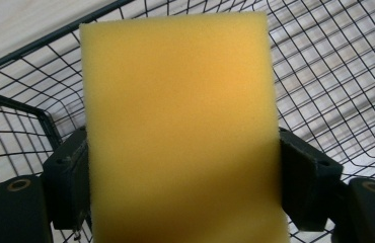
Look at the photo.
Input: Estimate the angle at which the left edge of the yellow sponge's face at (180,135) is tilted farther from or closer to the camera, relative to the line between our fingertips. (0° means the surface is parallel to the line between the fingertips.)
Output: Closer to the camera by 2°
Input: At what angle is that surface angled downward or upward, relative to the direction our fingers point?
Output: Upward by 16°
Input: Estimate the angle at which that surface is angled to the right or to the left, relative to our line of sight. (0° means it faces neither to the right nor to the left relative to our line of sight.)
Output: To the right by 8°
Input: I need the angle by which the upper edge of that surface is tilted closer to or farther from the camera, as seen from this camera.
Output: Closer to the camera by 5°
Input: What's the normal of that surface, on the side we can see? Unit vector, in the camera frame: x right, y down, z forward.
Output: (0.16, 0.02, -0.99)
